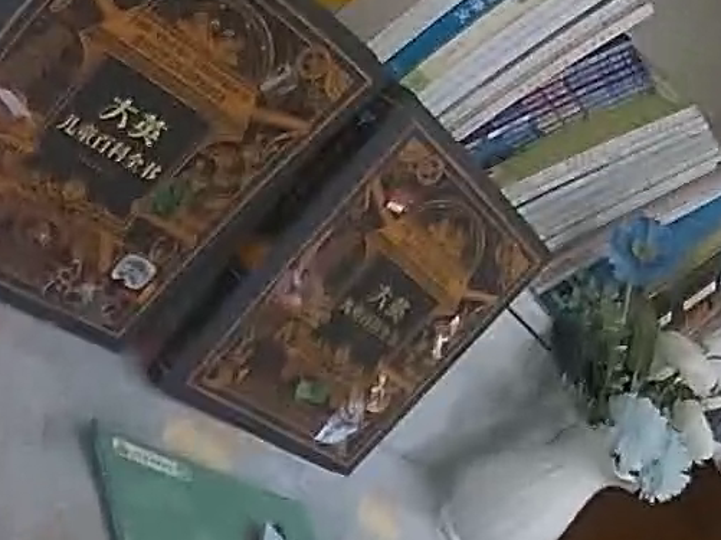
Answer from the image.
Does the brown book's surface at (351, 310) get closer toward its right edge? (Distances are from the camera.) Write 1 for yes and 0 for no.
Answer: 0
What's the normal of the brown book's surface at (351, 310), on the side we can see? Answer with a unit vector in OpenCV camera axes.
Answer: (0.51, 0.47, -0.72)
